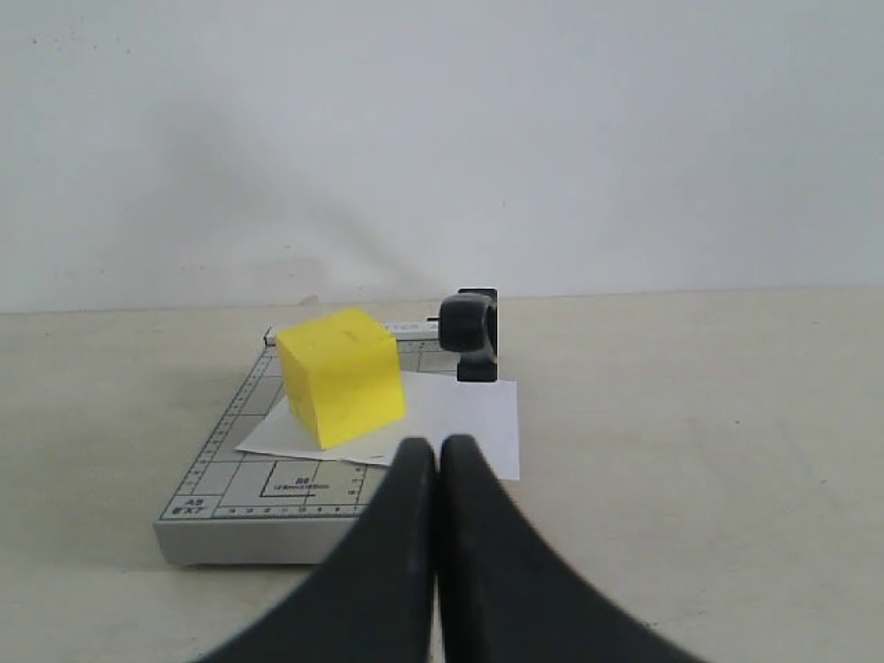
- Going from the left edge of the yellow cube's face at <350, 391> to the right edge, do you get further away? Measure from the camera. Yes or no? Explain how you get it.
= Normal (right, down, forward): (0.51, 0.35, -0.78)
Result: yes
